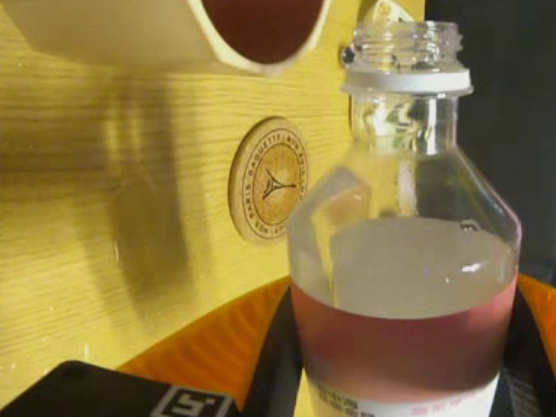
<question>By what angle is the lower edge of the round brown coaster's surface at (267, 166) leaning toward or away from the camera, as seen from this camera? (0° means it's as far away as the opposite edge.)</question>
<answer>away by 5 degrees</answer>
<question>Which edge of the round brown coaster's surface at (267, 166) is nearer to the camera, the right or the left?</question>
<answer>left</answer>
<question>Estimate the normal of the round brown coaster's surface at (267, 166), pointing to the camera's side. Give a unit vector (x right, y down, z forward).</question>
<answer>x=0.80, y=0.10, z=-0.59</answer>
